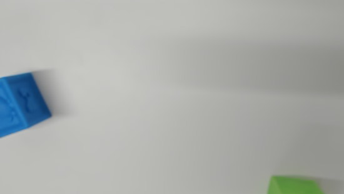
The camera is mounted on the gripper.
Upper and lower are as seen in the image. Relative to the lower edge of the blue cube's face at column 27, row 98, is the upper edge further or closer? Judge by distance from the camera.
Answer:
further
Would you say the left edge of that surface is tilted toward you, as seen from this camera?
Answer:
yes
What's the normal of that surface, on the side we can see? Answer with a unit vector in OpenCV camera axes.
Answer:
x=0.91, y=-0.36, z=-0.19
